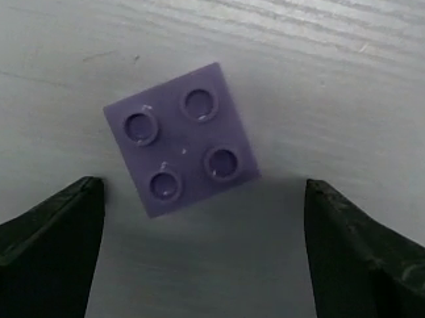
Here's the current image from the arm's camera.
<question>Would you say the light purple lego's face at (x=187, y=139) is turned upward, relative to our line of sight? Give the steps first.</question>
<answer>Normal (right, down, forward): (-0.04, 0.24, -0.97)
Result: nope</answer>
